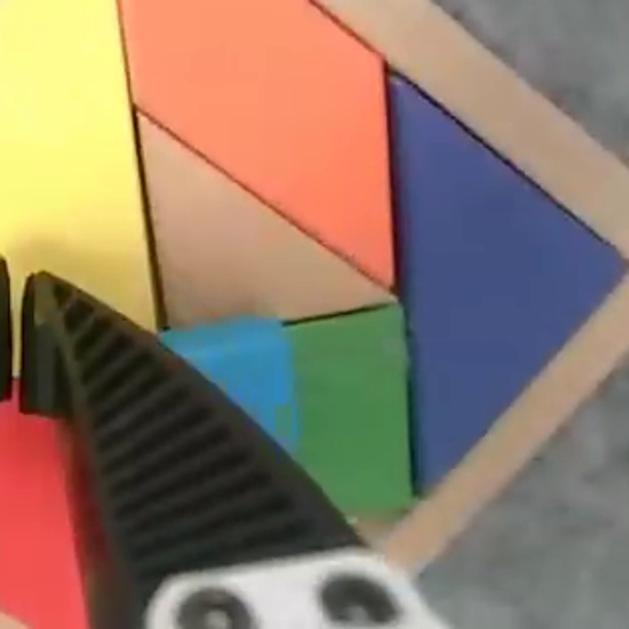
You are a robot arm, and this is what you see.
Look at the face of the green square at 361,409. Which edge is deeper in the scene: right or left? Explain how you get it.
Normal (right, down, forward): x=0.37, y=0.40, z=-0.84
Result: Right.
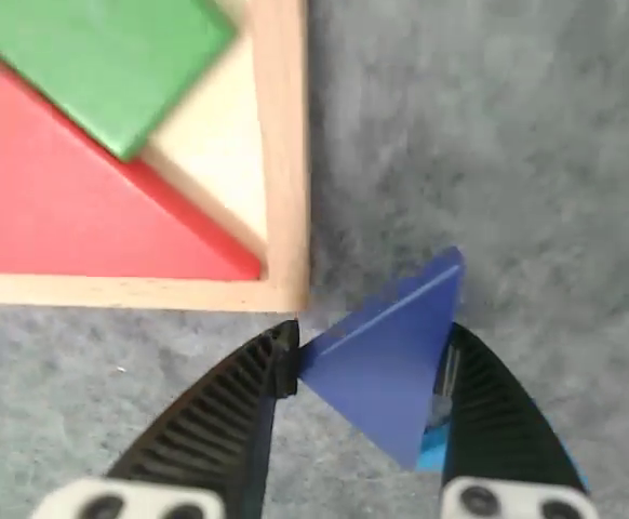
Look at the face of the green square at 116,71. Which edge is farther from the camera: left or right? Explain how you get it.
Normal (right, down, forward): x=-0.09, y=0.49, z=-0.87
Result: Left.
